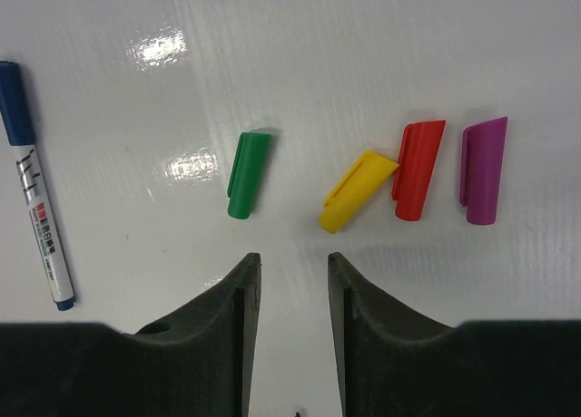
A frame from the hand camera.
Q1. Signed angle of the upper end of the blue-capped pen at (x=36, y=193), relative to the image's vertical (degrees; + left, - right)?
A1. 14

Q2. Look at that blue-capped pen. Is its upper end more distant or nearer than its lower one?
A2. Nearer.

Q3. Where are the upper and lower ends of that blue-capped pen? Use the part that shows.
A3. (x=1, y=61) and (x=65, y=310)

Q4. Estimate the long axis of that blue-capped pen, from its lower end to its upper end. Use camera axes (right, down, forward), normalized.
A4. (-0.03, -0.96, -0.27)

